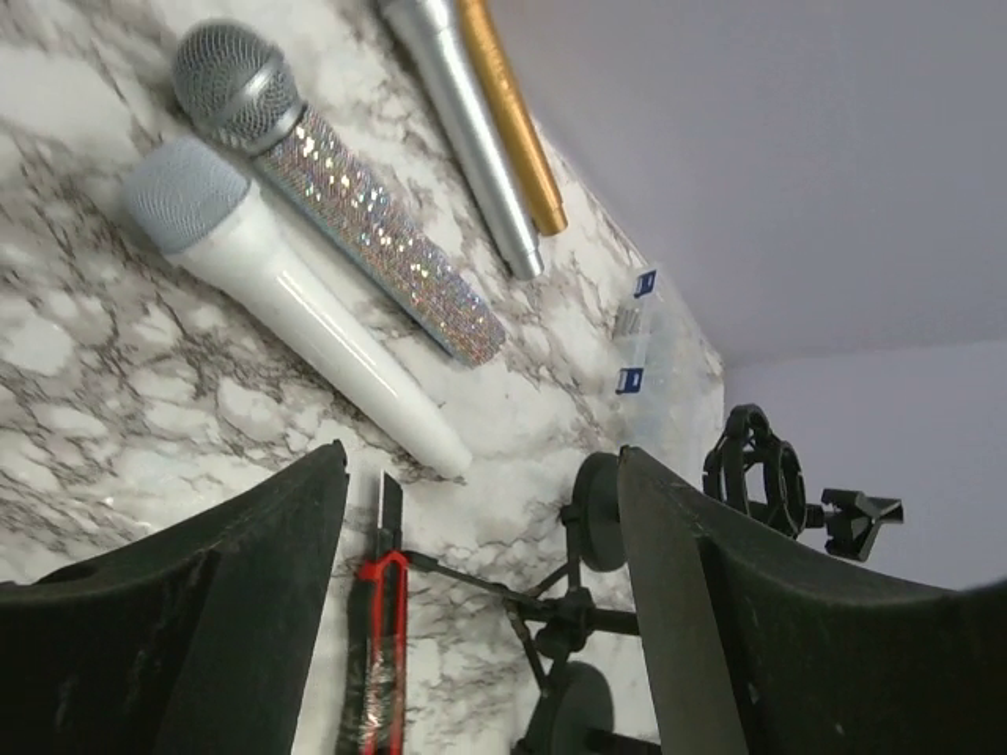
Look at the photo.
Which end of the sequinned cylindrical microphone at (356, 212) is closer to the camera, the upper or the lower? The upper end
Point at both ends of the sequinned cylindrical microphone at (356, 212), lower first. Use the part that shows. (492, 355) and (187, 33)
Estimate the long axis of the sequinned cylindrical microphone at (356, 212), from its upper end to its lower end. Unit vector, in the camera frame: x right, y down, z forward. [0.47, 0.48, 0.74]
